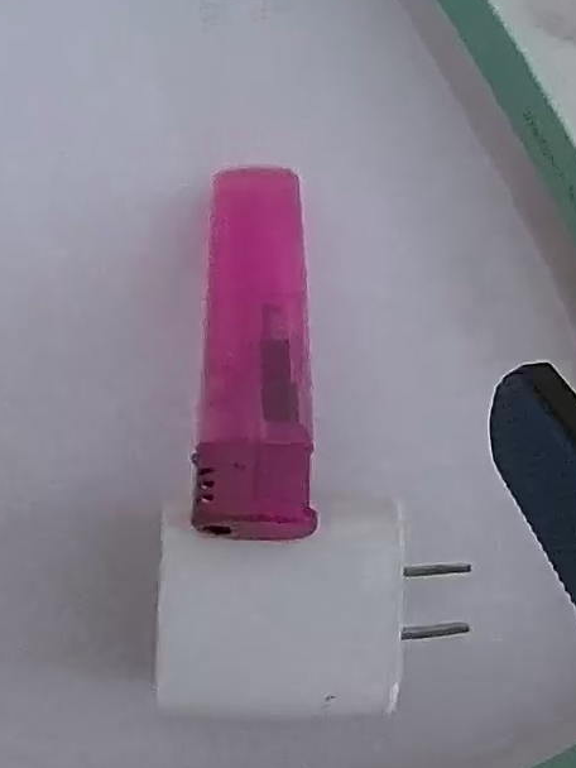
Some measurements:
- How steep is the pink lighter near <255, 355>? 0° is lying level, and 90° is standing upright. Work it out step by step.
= Ends: upper <255, 169>; lower <251, 540>
Axis, lower to upper (right, down, forward): x=-0.02, y=-0.89, z=0.46
Up: x=0.05, y=-0.16, z=-0.99
Result: 18 degrees
